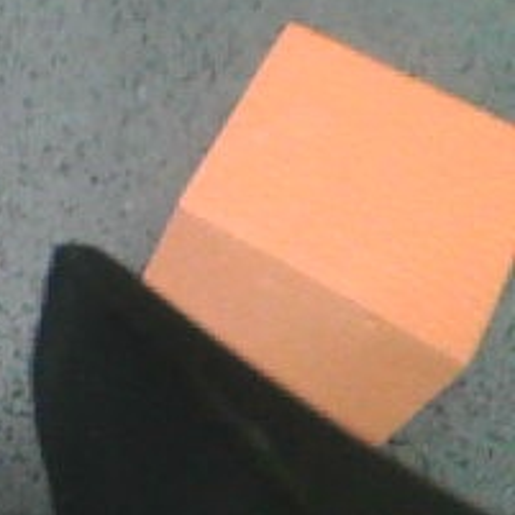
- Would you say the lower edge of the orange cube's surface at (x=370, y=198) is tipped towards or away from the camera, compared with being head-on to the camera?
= towards
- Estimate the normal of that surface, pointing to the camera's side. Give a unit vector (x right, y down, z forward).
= [0.28, -0.43, -0.86]
